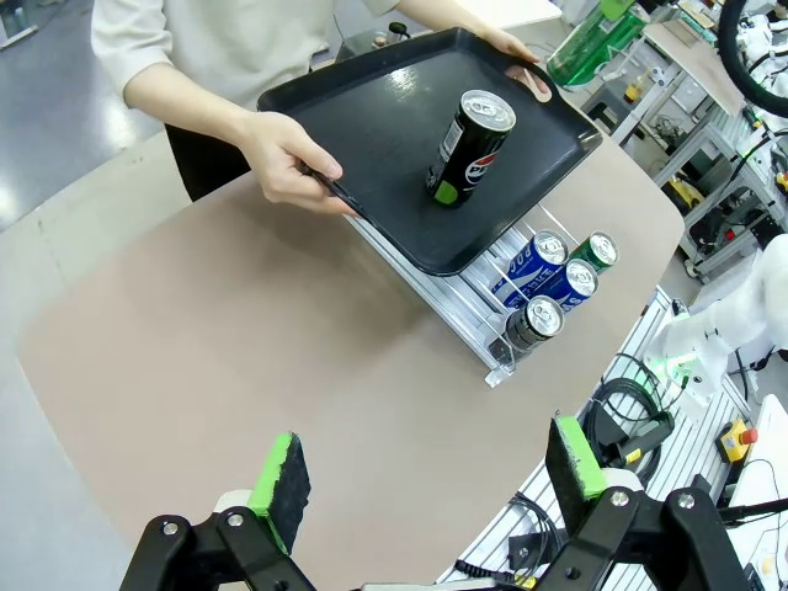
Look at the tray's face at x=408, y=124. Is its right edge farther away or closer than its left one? farther away
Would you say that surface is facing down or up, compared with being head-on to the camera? up
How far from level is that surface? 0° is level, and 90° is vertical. 4 degrees
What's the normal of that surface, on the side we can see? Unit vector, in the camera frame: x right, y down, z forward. x=0.19, y=-0.39, z=-0.90
